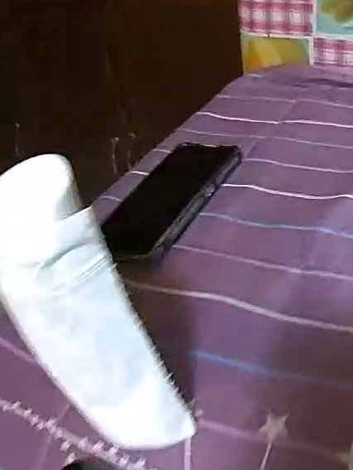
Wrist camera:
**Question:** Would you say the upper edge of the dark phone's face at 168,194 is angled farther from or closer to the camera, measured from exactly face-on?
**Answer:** Farther.

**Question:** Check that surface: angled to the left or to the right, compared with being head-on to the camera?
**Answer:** Left.

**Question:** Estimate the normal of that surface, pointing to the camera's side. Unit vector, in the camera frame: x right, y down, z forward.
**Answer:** x=-0.28, y=-0.79, z=-0.55

